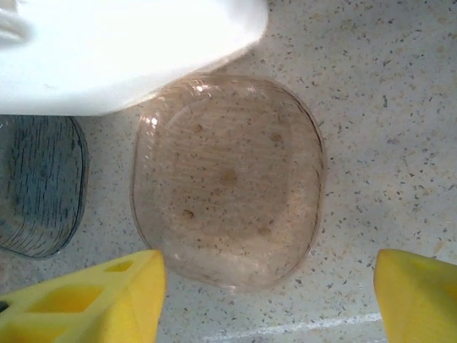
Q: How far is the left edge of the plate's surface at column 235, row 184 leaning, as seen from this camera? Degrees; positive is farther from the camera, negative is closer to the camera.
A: 24
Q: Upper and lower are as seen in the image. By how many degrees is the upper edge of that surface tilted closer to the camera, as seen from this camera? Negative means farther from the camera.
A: 8
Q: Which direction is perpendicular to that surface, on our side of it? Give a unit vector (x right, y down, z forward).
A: (-0.43, 0.09, -0.90)
